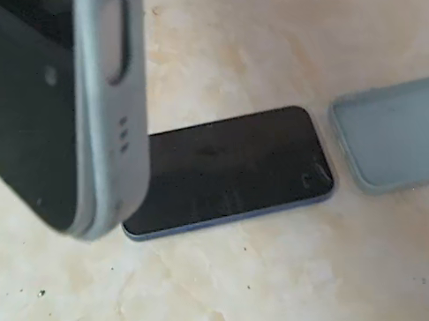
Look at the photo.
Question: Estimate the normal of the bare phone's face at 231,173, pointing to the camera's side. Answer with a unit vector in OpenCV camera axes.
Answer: (0.00, -0.51, -0.86)

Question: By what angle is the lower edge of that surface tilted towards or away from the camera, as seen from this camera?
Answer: 30 deg towards

